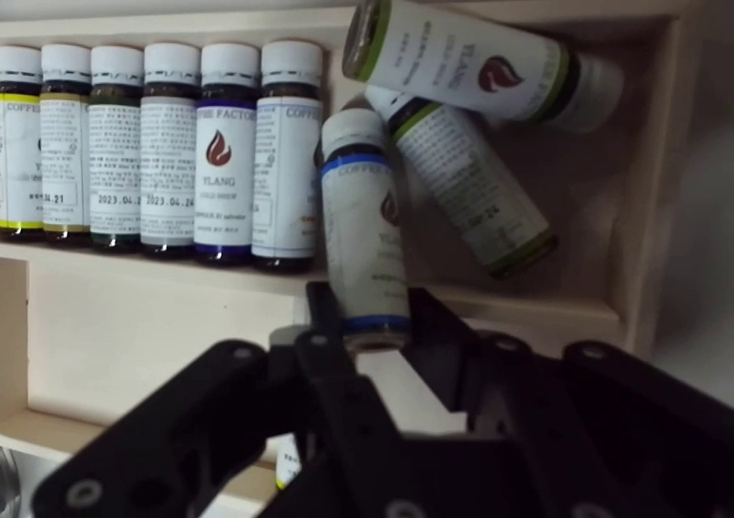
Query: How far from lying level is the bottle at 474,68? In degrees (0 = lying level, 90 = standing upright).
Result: 23°
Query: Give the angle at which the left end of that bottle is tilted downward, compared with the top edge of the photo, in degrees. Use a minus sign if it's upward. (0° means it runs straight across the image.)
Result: -14
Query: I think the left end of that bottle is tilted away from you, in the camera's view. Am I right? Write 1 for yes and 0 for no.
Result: 0
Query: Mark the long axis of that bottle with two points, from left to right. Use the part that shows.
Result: 346,37 and 617,103
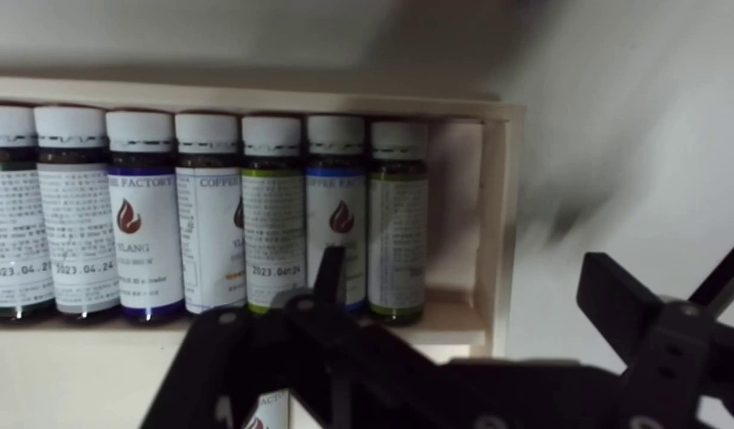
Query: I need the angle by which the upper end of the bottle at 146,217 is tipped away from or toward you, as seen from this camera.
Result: 10° toward me
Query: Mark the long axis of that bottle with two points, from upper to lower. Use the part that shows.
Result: 138,110 and 154,322
